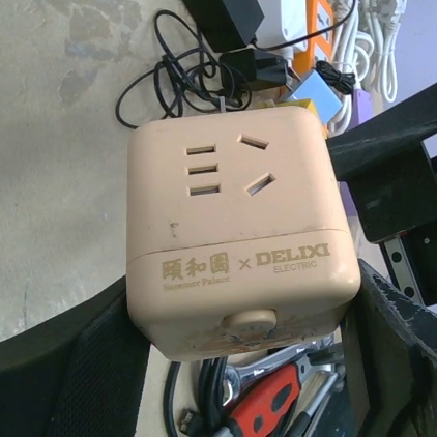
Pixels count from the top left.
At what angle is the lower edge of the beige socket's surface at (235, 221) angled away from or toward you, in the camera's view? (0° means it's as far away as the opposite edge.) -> 26° toward.
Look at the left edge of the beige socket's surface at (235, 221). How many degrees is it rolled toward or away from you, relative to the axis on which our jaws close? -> 2° toward.
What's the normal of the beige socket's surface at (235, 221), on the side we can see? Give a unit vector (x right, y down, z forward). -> [-0.07, -0.44, -0.90]
